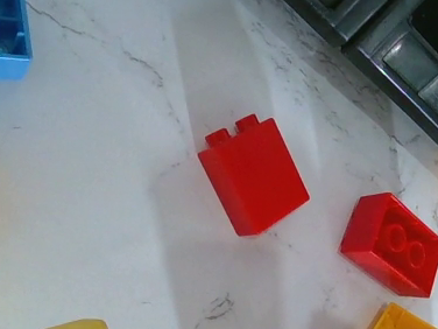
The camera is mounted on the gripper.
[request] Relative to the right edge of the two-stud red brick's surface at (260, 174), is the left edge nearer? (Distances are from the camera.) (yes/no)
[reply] Yes
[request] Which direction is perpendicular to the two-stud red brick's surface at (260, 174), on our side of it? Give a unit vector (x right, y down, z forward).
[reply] x=0.46, y=-0.17, z=-0.87
